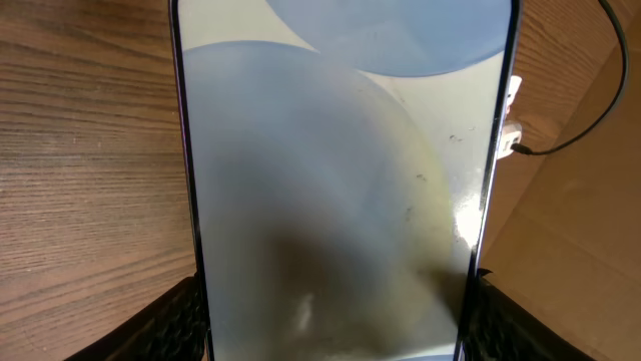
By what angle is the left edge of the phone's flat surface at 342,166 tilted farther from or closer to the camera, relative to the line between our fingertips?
2 degrees closer.

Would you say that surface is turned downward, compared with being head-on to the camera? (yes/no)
Yes.

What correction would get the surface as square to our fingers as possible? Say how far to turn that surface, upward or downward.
Turn it 10 degrees down.

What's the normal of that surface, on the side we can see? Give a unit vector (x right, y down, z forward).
[0.04, 0.28, -0.96]

